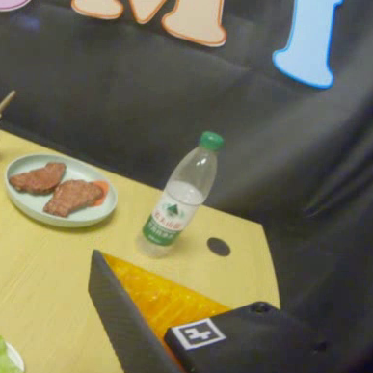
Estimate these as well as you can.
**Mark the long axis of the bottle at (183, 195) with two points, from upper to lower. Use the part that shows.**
(214, 133) and (146, 254)

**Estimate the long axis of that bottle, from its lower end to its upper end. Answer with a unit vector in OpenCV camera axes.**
[0.40, -0.85, -0.35]

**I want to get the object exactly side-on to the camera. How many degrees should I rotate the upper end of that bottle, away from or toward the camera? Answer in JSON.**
{"turn": "away", "degrees": 23}

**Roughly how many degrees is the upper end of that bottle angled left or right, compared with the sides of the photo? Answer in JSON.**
{"direction": "right", "degrees": 29}

